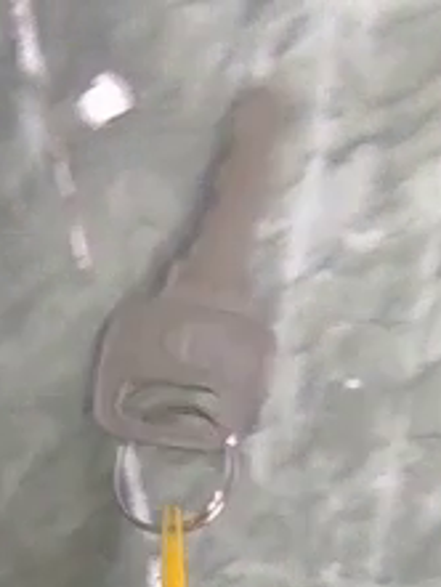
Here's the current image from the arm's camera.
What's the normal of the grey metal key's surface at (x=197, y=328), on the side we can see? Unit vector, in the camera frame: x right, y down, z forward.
[0.57, 0.08, -0.82]

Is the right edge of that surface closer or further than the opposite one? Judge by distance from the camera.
further

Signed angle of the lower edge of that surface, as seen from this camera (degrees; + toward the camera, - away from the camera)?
-7

